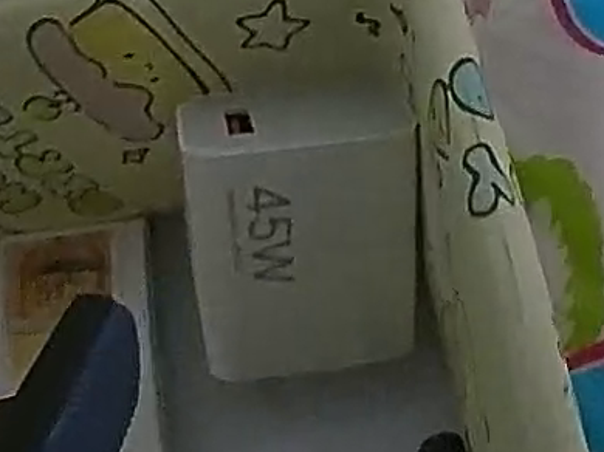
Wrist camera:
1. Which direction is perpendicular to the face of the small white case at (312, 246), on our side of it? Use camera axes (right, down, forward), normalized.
x=0.14, y=0.49, z=-0.86
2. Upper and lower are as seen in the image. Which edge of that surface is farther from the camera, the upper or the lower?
lower
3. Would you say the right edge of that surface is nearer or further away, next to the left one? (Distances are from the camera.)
further away
